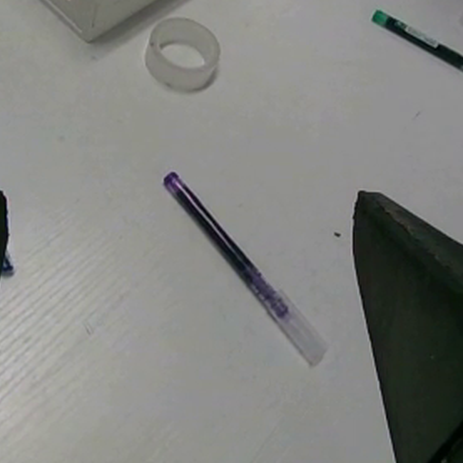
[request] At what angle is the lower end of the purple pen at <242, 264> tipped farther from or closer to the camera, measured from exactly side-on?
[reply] closer by 3 degrees
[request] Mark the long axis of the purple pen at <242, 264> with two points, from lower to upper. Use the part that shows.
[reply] <322, 358> and <166, 175>
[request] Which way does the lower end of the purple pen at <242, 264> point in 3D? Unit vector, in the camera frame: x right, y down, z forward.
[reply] [0.65, 0.75, -0.09]
